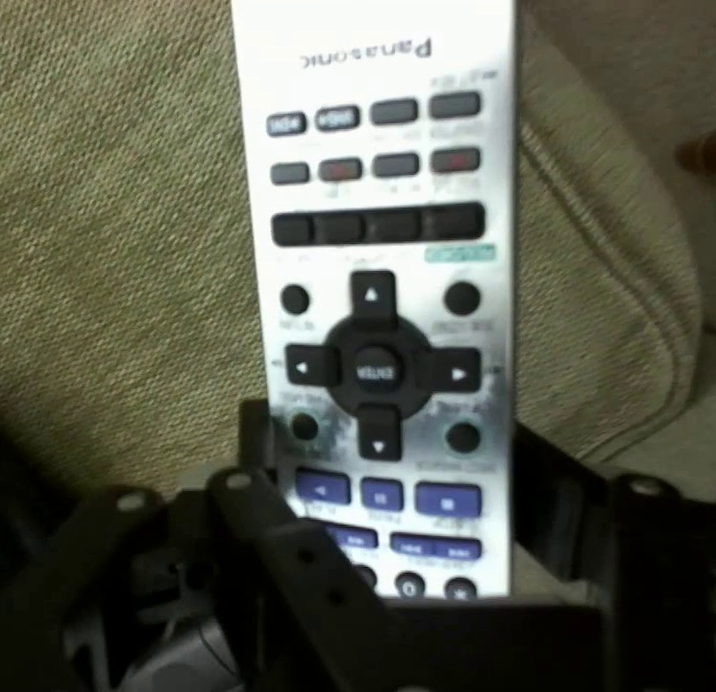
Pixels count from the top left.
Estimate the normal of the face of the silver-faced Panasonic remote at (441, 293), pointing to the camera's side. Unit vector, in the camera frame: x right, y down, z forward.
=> [-0.18, 0.27, -0.95]
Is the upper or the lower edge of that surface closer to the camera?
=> the upper edge
